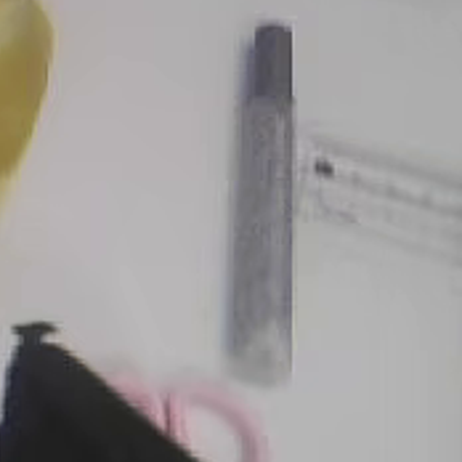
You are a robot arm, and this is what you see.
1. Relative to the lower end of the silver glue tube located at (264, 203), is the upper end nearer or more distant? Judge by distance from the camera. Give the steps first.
Ends: upper (272, 25); lower (257, 383)
Axis, lower to upper (right, down, forward): [0.06, -0.85, 0.52]
Result: more distant
